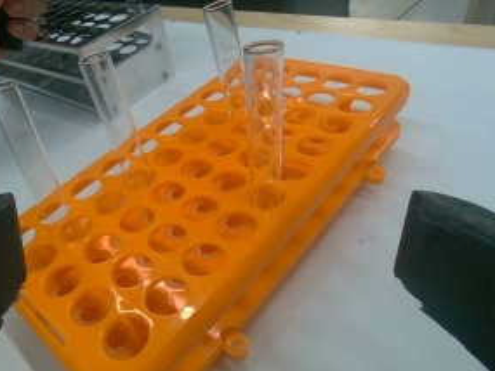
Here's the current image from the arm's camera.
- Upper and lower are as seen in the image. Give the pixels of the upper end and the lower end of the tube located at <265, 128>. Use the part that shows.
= <264, 40> and <265, 208>
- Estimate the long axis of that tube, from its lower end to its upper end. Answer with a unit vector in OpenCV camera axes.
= x=-0.04, y=-0.82, z=-0.57
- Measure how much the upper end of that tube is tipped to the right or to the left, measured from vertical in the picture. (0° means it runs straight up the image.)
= 0 degrees
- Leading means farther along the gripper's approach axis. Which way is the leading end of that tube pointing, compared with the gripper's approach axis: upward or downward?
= down
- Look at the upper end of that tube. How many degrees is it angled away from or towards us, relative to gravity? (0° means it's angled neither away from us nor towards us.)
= 7 degrees away
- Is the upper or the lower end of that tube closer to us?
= upper
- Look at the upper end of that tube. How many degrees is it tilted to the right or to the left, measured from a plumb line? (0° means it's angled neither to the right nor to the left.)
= 3 degrees right
